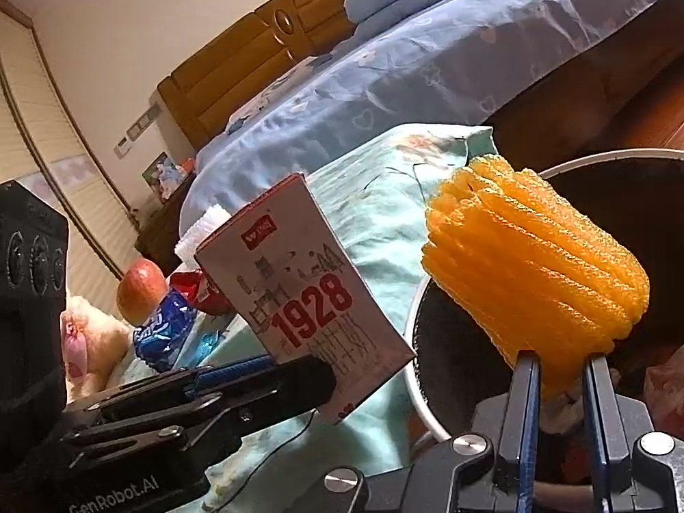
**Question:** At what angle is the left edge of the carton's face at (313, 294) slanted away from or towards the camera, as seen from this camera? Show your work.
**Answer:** Normal (right, down, forward): (0.06, 0.23, -0.97)
Result: 0°.

